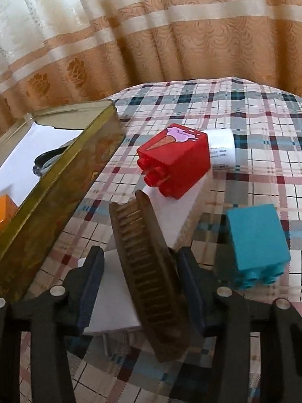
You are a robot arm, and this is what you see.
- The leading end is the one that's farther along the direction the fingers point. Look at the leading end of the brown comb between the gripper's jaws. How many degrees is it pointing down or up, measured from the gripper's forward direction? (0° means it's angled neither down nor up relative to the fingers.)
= 46 degrees up
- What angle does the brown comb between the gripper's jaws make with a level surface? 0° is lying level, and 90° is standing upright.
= 16 degrees
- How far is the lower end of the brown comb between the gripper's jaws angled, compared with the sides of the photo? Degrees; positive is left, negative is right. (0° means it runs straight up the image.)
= -18
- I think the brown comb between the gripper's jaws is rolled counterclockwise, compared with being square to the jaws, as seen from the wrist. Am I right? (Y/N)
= Y
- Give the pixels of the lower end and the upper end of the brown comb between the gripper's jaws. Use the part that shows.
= (178, 358) and (125, 194)
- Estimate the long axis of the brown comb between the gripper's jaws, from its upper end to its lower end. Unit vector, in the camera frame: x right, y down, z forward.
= x=0.31, y=0.85, z=-0.43
